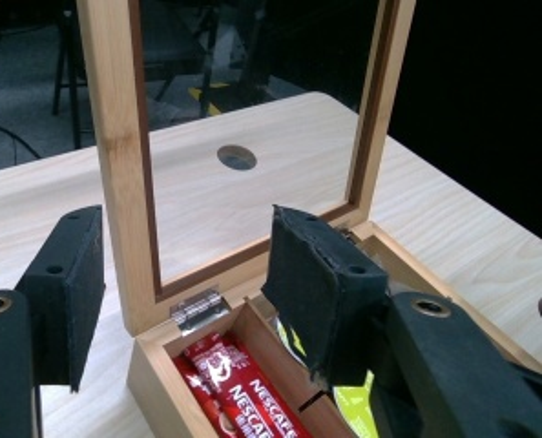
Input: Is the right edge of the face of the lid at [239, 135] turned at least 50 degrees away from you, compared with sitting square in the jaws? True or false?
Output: false
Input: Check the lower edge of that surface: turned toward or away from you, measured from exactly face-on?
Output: away from me
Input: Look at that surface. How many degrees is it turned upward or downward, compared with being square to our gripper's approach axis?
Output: downward by 8 degrees
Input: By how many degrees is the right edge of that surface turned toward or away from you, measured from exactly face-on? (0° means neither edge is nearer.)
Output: away from me by 46 degrees
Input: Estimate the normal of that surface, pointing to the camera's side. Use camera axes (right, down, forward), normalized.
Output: (0.74, 0.35, -0.57)
